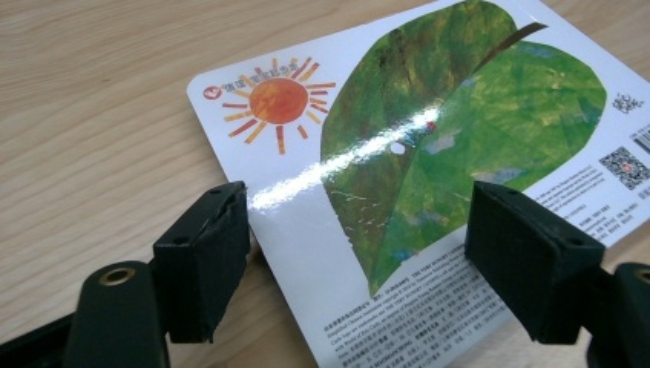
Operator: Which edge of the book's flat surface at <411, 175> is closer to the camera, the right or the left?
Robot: Left.
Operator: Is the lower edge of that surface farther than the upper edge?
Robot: No.
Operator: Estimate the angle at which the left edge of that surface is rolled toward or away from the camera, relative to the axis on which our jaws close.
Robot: 5° toward.
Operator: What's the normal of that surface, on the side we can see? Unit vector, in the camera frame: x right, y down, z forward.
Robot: (0.09, -0.45, -0.89)
